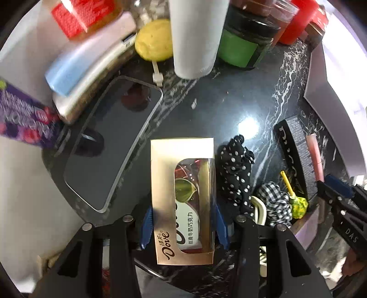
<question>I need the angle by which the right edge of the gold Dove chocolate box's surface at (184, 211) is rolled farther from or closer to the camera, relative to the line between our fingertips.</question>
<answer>1 degree closer</answer>
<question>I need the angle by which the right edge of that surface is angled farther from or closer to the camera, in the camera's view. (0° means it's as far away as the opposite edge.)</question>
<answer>1 degree farther</answer>
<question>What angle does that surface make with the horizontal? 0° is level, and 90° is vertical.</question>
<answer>2 degrees</answer>
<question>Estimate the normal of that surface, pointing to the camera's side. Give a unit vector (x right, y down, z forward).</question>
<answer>x=0.00, y=-0.13, z=-0.99</answer>
